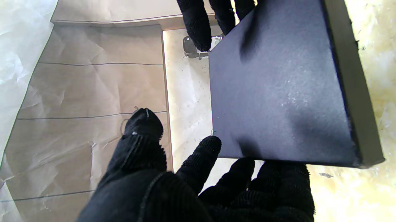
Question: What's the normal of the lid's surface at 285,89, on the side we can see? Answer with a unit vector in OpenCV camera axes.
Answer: (-0.88, 0.02, -0.47)

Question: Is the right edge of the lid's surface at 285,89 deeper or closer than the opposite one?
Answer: Closer.

